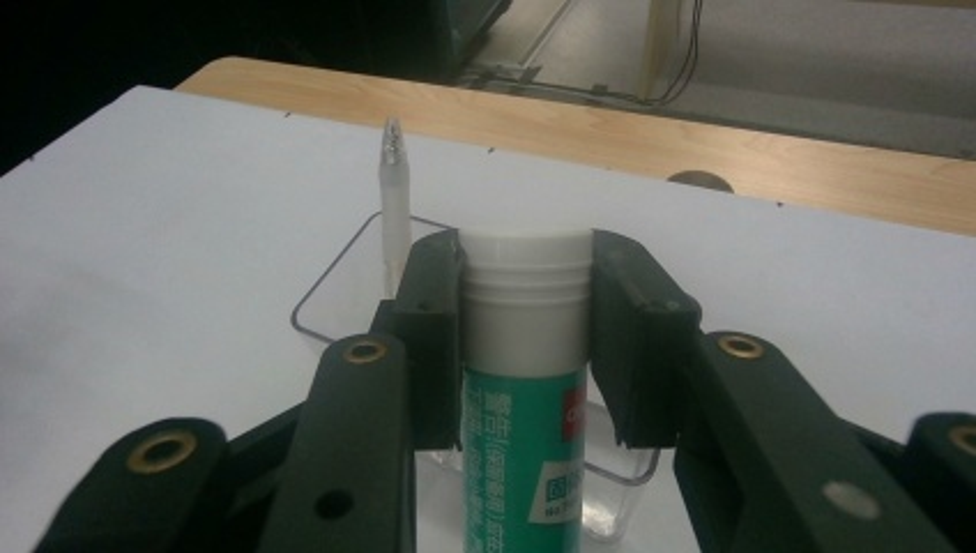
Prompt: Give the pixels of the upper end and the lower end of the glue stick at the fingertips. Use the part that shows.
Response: (x=521, y=228) and (x=532, y=552)

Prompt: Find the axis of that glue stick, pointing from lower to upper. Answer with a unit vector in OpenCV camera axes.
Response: x=-0.04, y=-0.99, z=-0.12

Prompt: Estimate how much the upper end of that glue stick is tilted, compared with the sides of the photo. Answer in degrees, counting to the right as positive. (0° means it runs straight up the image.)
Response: -2

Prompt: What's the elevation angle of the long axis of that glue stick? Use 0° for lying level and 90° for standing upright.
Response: 46 degrees

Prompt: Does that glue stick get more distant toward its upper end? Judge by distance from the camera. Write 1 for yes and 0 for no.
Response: 0

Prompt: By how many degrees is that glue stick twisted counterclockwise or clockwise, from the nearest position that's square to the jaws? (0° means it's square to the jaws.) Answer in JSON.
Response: {"direction": "CCW", "degrees": 3}

